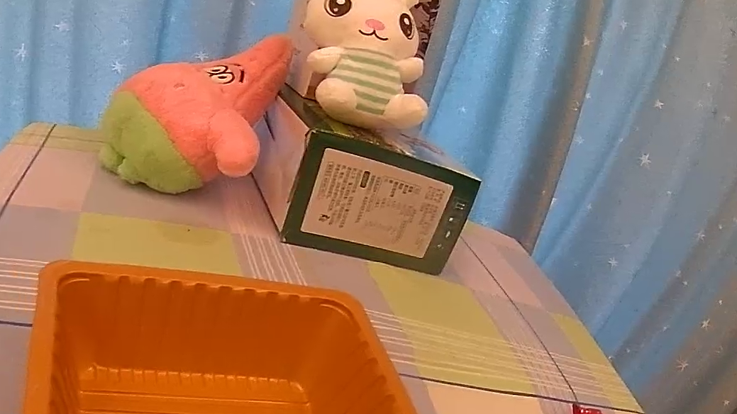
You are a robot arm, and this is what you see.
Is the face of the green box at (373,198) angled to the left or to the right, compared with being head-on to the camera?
right
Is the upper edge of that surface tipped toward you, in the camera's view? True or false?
true
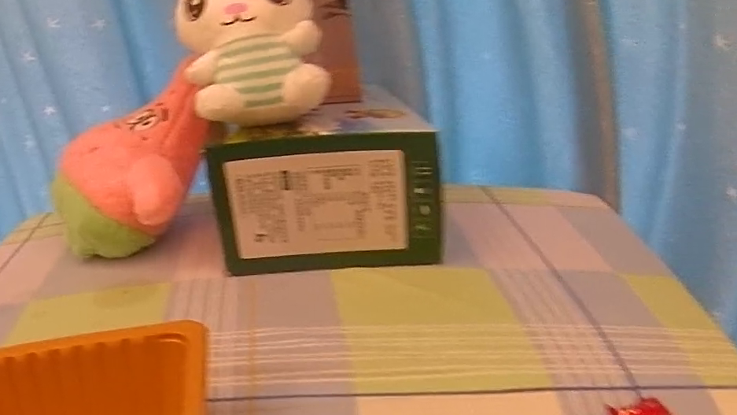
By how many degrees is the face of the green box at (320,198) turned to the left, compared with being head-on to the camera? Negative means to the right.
-5
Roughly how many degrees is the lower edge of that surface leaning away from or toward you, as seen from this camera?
away by 17 degrees
